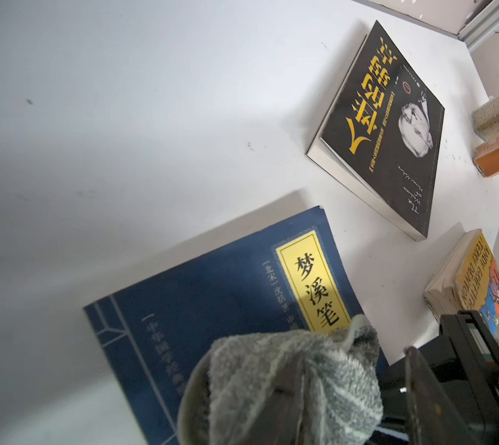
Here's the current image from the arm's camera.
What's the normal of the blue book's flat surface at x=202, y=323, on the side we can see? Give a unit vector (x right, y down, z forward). [0.17, -0.23, -0.96]
